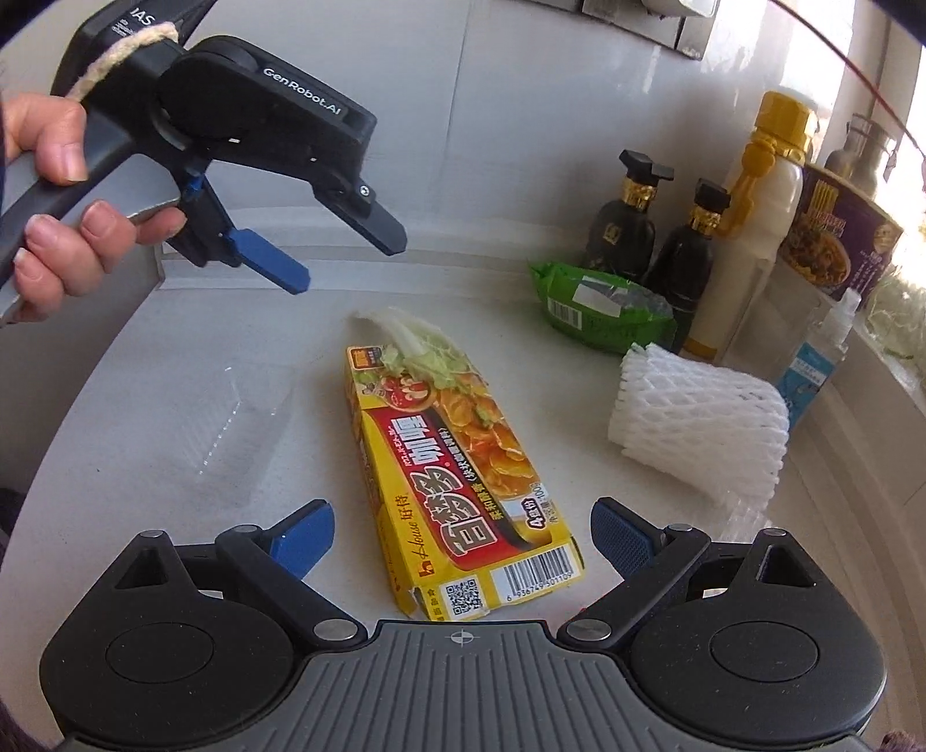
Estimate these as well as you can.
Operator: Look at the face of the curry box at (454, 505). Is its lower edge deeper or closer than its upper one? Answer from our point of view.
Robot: Closer.
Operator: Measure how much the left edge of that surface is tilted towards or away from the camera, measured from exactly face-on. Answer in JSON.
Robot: {"direction": "towards", "degrees": 7}
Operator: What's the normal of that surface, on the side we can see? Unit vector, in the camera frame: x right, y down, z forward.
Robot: [0.12, -0.73, -0.67]
